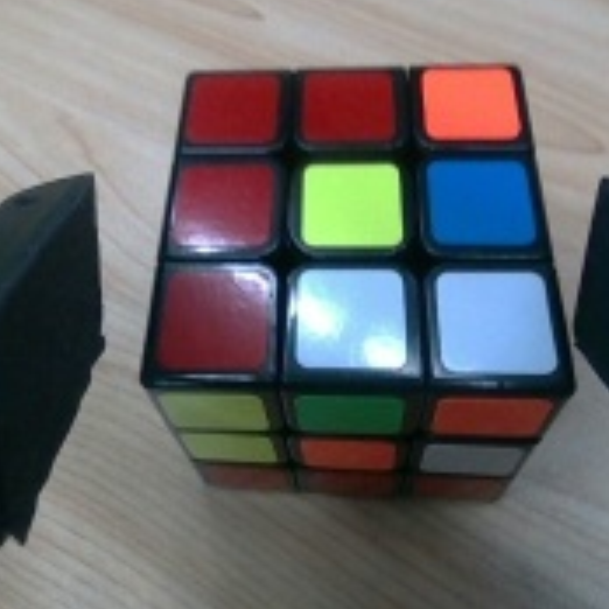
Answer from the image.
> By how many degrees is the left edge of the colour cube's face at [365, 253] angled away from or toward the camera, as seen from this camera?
0 degrees
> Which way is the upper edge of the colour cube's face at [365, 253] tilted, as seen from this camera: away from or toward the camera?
away
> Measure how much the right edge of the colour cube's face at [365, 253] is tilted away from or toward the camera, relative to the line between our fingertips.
7 degrees toward
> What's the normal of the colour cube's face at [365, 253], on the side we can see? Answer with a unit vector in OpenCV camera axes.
x=-0.07, y=-0.41, z=-0.91
